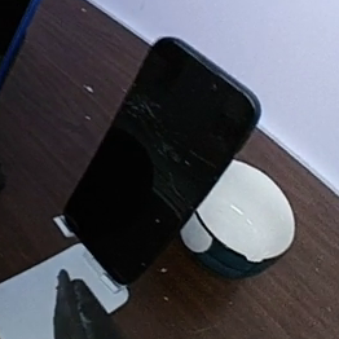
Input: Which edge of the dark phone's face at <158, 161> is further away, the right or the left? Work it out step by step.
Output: Normal (right, down, forward): x=-0.51, y=0.21, z=-0.83
Result: The left edge
